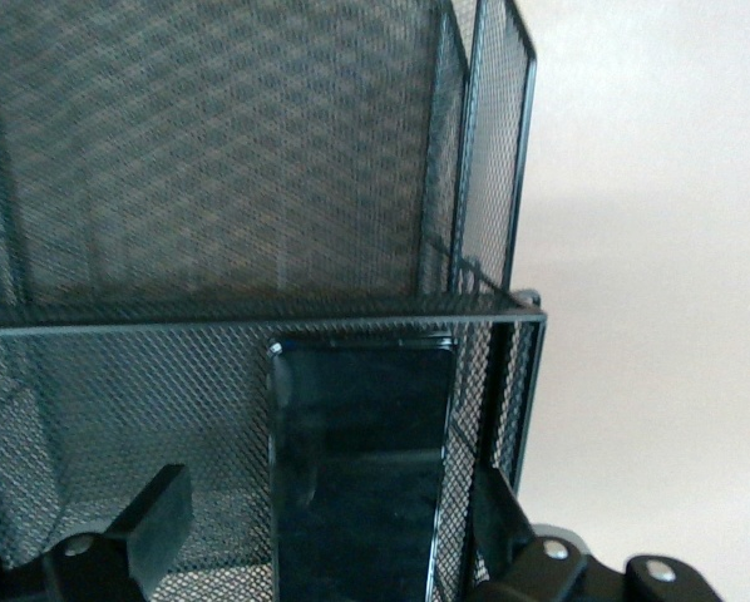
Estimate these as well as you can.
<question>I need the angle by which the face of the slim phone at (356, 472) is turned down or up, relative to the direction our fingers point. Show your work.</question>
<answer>Normal (right, down, forward): [0.19, 0.34, -0.92]
Fingers: [-0.02, -0.11, 0.99]
Result: 14° down.</answer>
